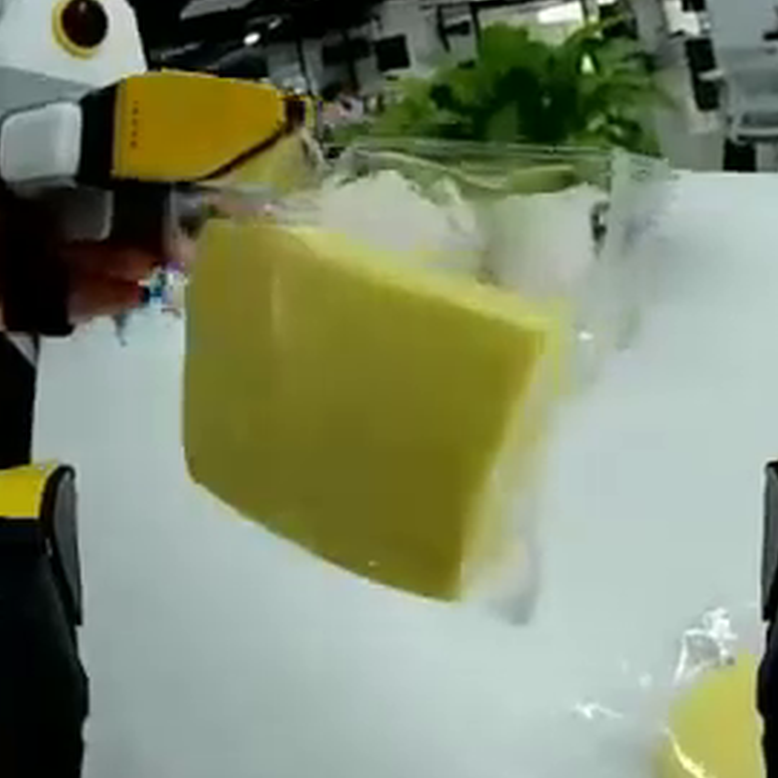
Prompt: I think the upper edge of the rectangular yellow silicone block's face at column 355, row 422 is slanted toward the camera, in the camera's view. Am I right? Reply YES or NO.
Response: YES

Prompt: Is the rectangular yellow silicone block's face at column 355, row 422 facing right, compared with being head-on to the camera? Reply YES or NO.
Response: NO

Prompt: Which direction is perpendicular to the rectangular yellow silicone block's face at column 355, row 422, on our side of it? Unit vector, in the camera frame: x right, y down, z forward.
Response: (-0.48, 0.19, -0.86)

